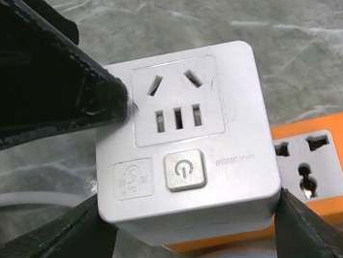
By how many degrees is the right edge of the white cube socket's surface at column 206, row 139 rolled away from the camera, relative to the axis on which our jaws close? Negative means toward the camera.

-8

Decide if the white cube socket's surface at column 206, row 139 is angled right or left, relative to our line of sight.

left

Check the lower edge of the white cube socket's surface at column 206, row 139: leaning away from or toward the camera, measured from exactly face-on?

toward

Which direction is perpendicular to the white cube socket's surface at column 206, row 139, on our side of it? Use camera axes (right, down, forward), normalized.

x=-0.24, y=-0.36, z=-0.90

